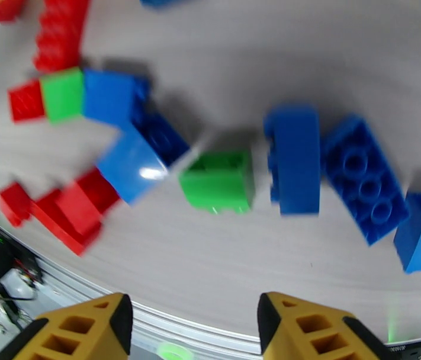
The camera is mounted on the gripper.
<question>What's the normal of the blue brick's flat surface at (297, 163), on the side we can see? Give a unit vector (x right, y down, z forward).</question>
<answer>(-0.26, 0.37, -0.89)</answer>
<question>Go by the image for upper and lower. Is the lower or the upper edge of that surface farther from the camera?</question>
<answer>The lower edge.</answer>
